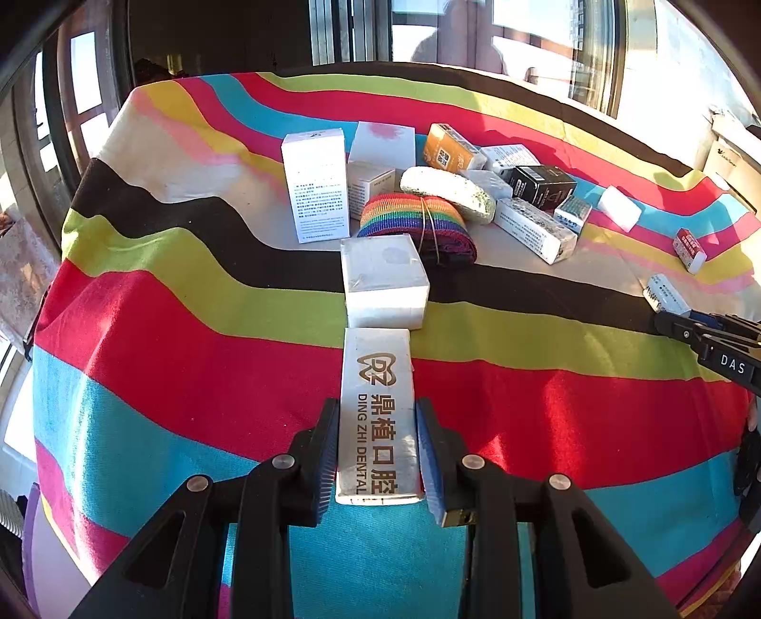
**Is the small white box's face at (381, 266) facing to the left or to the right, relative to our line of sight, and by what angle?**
0°.

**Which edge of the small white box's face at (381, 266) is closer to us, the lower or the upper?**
The lower edge.

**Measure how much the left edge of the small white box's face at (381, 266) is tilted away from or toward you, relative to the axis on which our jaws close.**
Away from me by 1°.

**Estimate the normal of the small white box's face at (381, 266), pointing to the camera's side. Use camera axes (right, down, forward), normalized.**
x=0.00, y=-0.65, z=-0.76

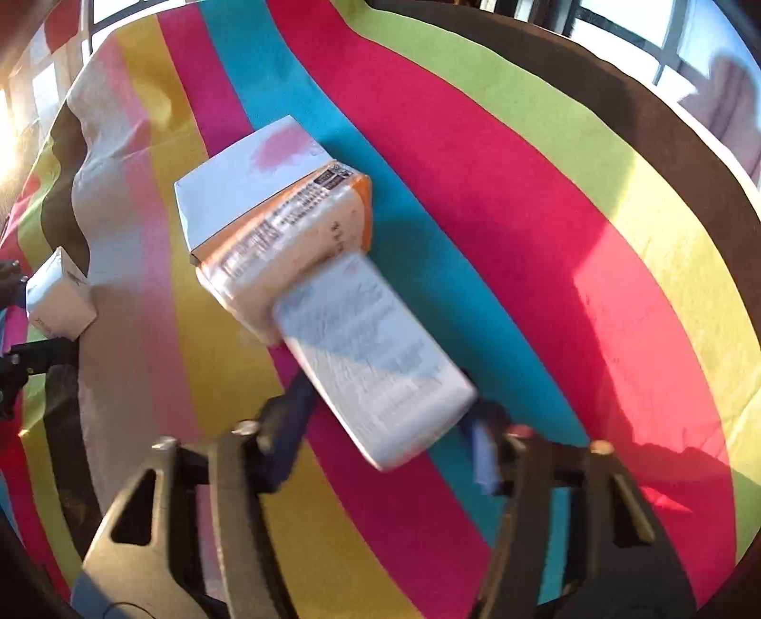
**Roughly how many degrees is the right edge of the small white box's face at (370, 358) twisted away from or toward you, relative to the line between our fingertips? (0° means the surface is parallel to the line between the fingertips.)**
Toward me by 2°.

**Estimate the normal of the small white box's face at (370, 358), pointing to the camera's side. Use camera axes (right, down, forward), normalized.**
x=-0.04, y=-0.38, z=-0.92

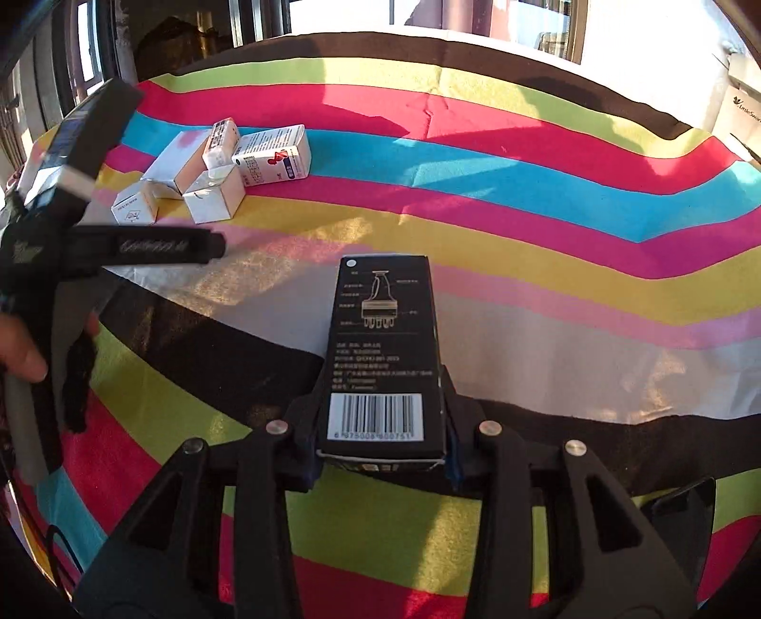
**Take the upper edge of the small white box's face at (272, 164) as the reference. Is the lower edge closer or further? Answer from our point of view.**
Further.

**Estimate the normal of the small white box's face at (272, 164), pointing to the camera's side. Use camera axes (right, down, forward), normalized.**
x=0.06, y=0.92, z=-0.39

